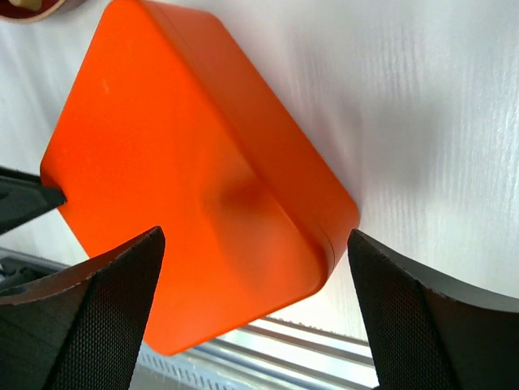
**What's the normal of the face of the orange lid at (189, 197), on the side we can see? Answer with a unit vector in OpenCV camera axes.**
x=-0.48, y=0.32, z=-0.82

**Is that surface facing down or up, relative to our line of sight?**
Down.

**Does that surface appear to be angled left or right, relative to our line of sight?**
Left.

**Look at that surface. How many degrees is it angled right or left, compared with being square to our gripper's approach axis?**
Left by 31 degrees.

